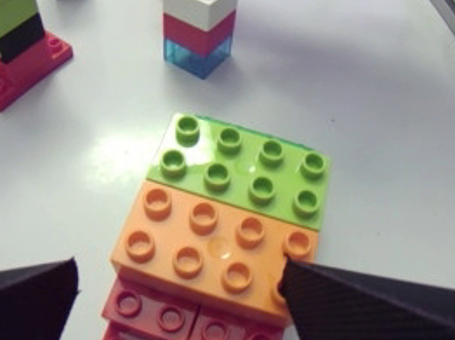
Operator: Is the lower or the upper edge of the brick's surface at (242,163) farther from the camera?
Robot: Upper
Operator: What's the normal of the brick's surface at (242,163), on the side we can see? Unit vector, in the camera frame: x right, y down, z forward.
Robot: (0.11, -0.51, -0.85)
